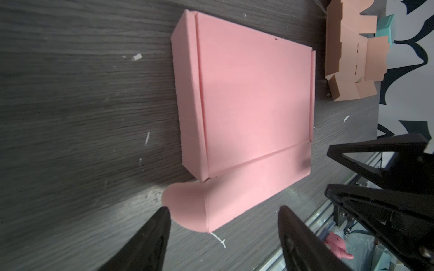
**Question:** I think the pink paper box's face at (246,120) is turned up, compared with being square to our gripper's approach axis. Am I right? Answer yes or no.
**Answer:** yes

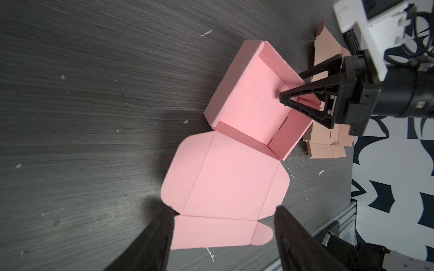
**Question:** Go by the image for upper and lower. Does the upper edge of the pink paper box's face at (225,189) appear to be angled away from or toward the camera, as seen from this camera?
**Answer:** toward

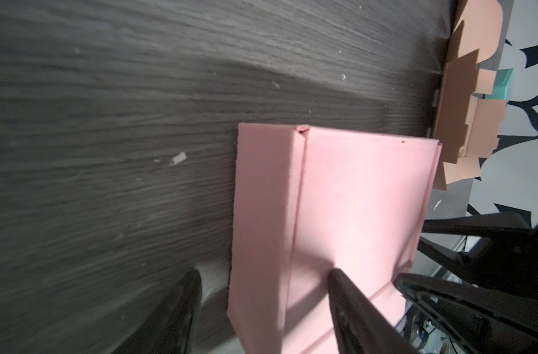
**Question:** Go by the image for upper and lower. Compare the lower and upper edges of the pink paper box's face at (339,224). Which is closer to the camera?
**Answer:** upper

